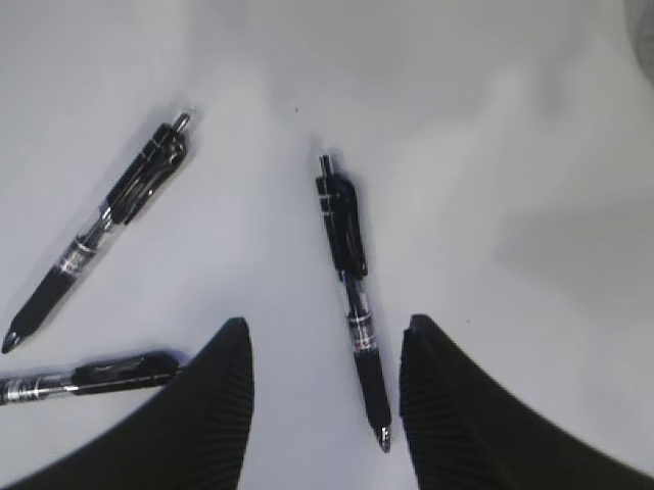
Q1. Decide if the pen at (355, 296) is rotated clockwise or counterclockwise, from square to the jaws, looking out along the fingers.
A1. Counterclockwise

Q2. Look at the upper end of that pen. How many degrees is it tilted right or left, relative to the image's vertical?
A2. Left by 11°

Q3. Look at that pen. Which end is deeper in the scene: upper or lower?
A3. The lower end

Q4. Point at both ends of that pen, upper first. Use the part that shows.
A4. (328, 154) and (385, 452)

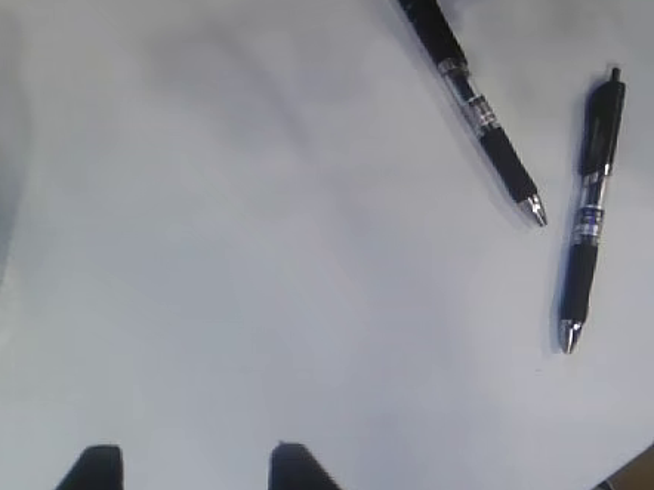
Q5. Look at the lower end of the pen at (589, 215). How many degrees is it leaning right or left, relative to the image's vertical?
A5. Left by 9°

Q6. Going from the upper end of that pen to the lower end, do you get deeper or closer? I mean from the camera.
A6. Closer

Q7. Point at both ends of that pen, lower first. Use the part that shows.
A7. (567, 353) and (613, 68)

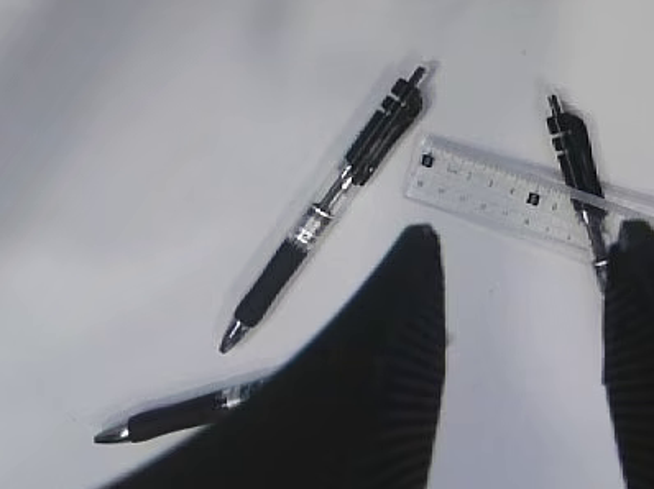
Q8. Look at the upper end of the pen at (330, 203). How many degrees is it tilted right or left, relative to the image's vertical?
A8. Right by 37°

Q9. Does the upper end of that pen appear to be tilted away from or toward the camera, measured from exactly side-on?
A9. Toward the camera

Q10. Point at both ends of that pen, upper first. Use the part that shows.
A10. (427, 71) and (219, 351)

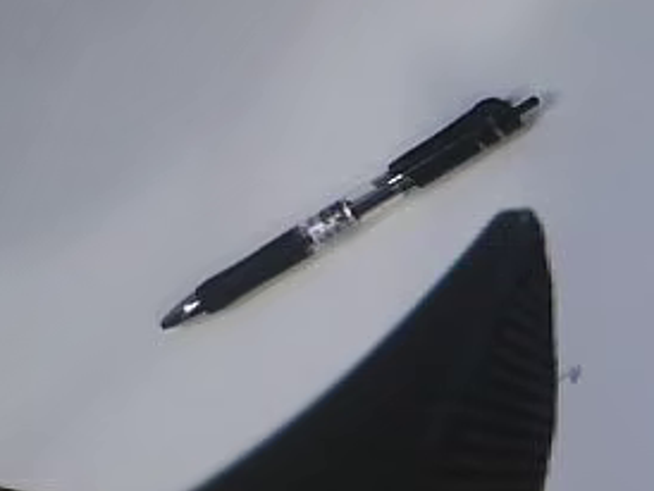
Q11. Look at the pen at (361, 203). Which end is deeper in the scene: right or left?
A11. The left end

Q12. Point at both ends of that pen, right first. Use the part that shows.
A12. (535, 93) and (163, 328)

